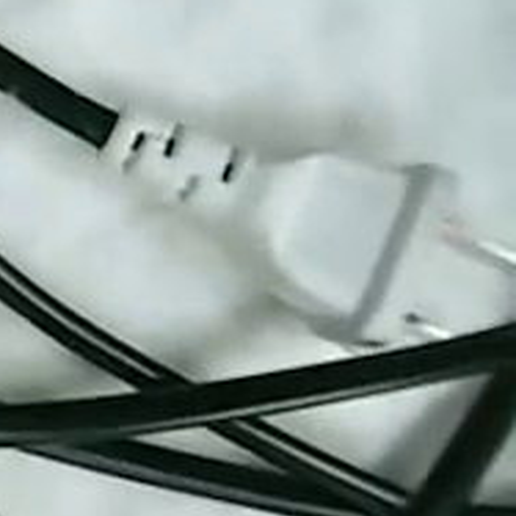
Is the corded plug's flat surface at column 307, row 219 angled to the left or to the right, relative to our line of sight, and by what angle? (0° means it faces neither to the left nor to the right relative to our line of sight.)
To the right by 18°.
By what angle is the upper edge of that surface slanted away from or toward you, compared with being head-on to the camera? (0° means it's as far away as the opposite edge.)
Toward me by 3°.
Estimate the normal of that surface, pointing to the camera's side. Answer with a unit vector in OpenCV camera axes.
[0.28, 0.07, -0.96]
